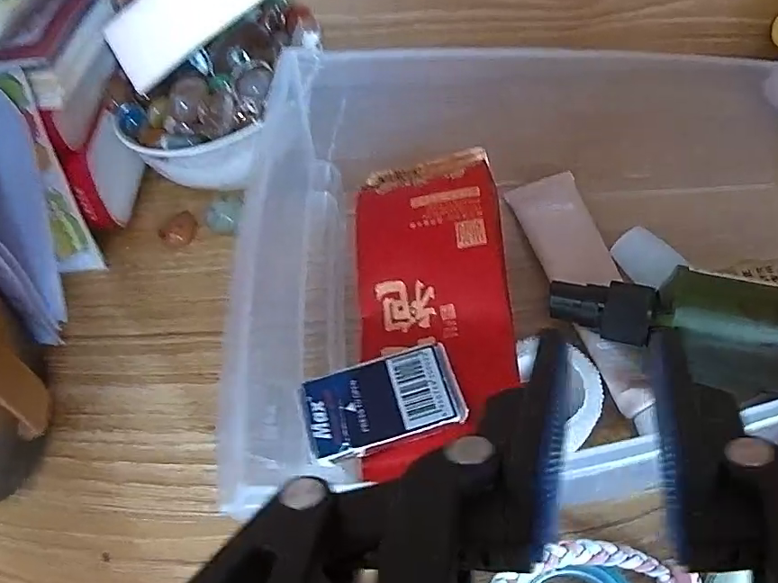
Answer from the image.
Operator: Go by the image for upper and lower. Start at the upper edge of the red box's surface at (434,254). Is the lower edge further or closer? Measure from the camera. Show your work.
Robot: Normal (right, down, forward): (-0.32, -0.34, -0.88)
Result: Closer
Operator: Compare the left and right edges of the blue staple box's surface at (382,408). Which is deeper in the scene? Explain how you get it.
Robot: Normal (right, down, forward): (-0.21, -0.50, -0.84)
Result: Left
